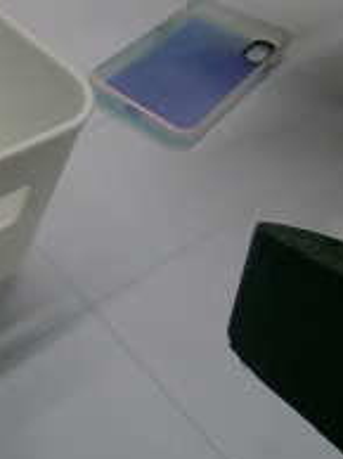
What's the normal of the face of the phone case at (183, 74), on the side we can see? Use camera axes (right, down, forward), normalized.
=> (0.37, -0.62, -0.69)
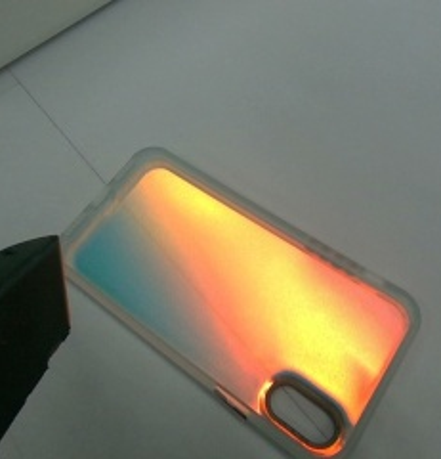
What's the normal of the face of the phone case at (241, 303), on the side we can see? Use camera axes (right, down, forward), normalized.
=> (-0.10, -0.42, -0.90)
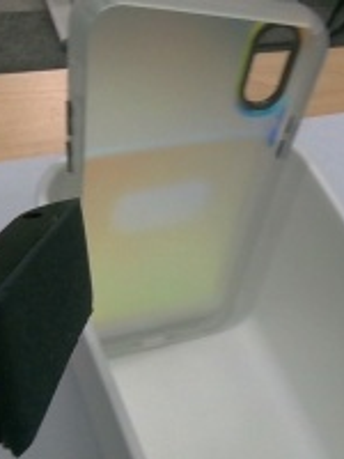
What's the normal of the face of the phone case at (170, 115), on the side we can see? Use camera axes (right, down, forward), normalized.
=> (0.32, 0.72, -0.62)
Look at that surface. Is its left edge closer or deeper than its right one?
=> closer
